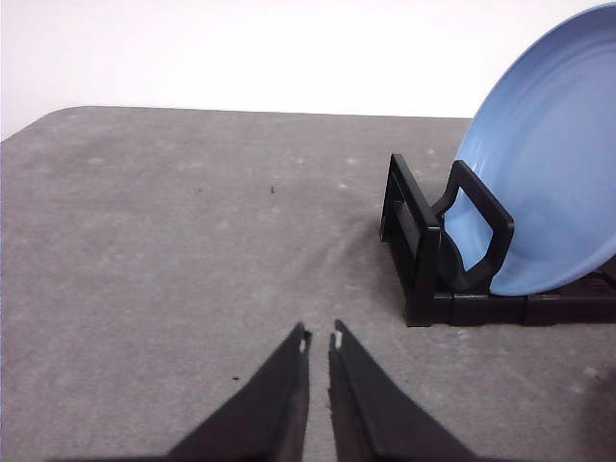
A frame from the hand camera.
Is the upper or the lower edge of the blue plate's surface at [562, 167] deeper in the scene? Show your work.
Normal (right, down, forward): (-0.94, -0.28, -0.22)
Result: Upper
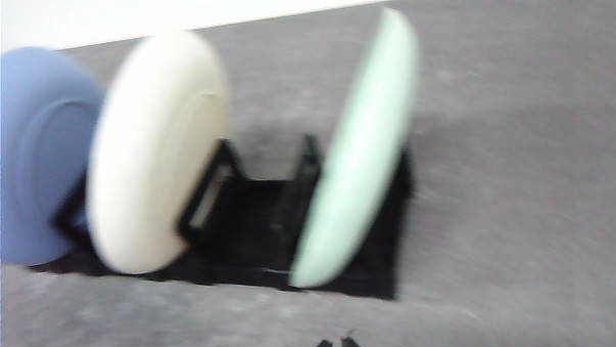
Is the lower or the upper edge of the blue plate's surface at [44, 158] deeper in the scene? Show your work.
Normal (right, down, forward): (0.96, 0.27, -0.09)
Result: Lower
